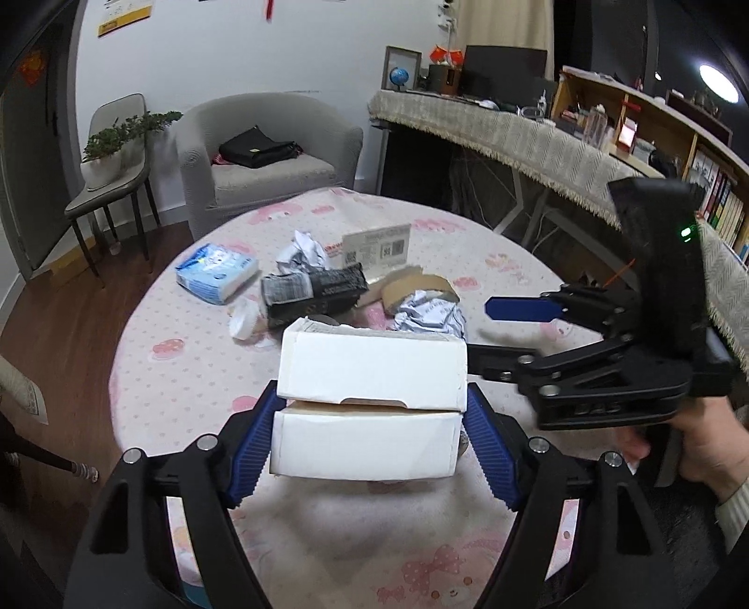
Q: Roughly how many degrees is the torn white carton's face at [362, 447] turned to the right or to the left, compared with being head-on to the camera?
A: 6 degrees to the right
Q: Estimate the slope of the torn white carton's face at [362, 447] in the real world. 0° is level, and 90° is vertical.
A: 30 degrees
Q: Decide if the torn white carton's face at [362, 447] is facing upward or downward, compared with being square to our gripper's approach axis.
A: upward
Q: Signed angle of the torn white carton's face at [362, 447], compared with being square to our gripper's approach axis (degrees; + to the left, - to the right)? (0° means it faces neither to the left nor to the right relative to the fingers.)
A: -8
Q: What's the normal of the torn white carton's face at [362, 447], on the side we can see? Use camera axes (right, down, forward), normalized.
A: x=0.14, y=-0.28, z=-0.95
